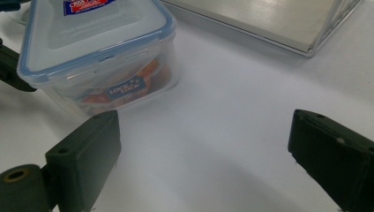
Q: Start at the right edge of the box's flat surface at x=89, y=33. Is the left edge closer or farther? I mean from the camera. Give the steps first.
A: Normal (right, down, forward): x=-0.11, y=-0.57, z=-0.81
Result: farther
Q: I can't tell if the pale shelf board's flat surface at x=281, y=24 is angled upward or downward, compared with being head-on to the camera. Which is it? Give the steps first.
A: Normal (right, down, forward): x=-0.12, y=-0.61, z=-0.78
Result: up
